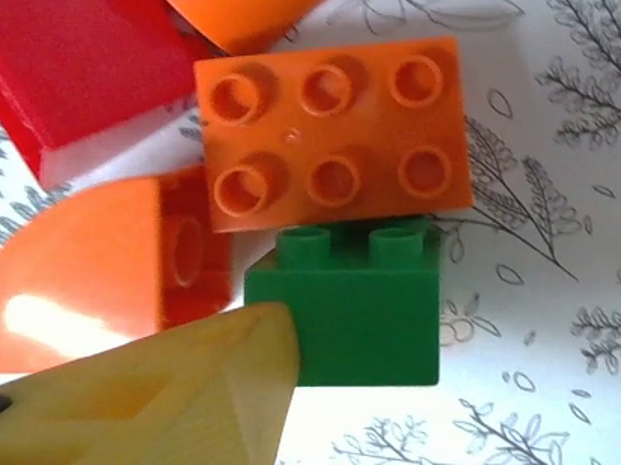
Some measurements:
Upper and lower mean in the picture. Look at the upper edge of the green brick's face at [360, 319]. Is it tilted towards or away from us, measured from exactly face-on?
Towards
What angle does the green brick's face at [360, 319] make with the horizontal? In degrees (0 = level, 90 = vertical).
4°
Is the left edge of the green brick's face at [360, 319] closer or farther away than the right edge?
Farther away
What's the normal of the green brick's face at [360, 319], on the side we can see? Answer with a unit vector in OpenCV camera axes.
x=-0.23, y=0.28, z=-0.93
